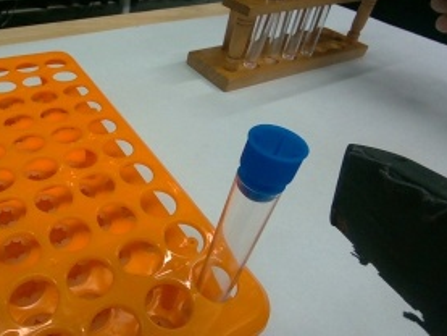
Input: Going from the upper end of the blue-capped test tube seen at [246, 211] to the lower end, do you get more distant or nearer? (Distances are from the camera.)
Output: more distant
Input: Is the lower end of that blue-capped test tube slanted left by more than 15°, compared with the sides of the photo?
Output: yep
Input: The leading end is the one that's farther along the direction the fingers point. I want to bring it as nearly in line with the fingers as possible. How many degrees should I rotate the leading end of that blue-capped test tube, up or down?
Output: turn it 71° up
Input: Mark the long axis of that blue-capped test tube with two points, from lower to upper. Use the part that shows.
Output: [208, 297] and [282, 127]
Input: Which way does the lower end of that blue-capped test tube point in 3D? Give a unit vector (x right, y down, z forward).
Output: x=-0.25, y=0.76, z=0.60
